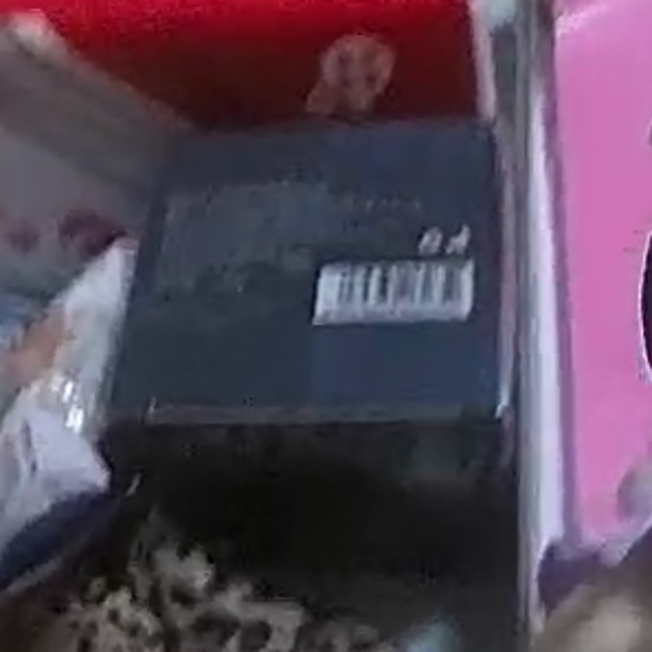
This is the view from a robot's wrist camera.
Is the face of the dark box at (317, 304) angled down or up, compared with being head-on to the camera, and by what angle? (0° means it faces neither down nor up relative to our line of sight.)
35° up
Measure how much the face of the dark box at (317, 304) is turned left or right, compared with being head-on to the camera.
8° left
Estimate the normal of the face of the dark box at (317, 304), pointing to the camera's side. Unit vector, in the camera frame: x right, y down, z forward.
x=-0.11, y=-0.55, z=-0.83
